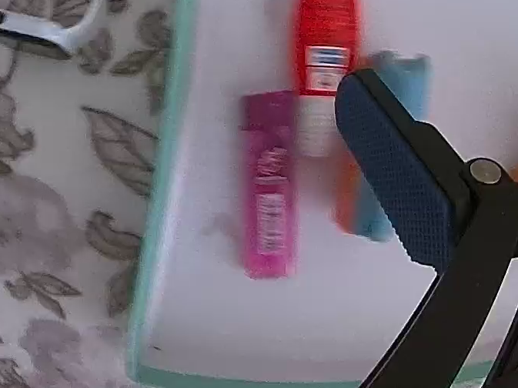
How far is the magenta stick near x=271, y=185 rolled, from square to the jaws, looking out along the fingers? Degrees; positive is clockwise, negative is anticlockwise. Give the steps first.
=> Ends: upper x=270, y=91; lower x=268, y=279
Axis, lower to upper (right, down, forward): [-0.02, -0.98, -0.19]
Fingers: [-0.22, -0.72, 0.65]
Result: 0
